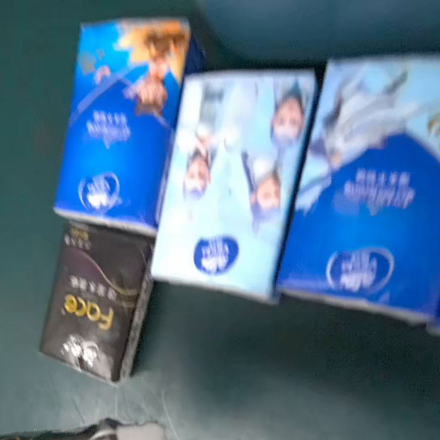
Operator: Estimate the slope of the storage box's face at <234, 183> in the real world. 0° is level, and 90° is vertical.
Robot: 2°
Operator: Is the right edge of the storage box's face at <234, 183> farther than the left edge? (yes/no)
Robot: no
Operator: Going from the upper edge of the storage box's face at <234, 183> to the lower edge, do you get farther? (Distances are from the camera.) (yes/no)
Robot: no
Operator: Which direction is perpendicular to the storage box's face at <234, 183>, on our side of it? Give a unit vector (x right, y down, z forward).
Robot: [-0.23, -0.25, -0.94]
